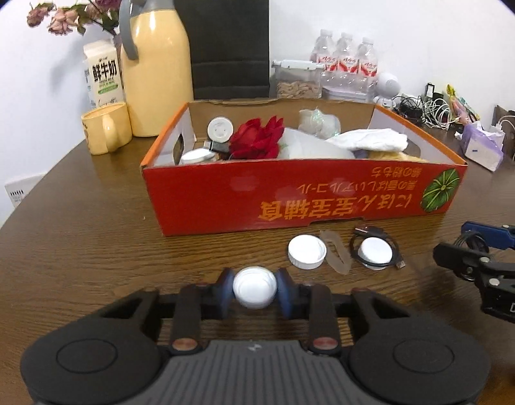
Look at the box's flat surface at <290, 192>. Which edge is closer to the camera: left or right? left
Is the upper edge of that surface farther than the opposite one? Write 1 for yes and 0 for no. 0
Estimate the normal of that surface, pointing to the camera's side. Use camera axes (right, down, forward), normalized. [0.11, 0.63, -0.77]
